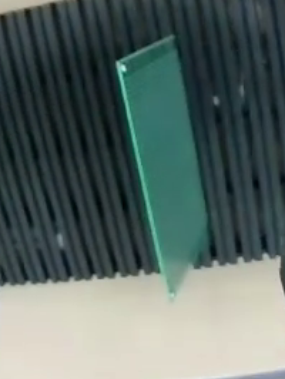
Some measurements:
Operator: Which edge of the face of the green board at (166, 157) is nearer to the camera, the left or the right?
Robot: Left.
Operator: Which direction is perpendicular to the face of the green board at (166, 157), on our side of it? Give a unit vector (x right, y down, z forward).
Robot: (0.91, -0.01, -0.41)
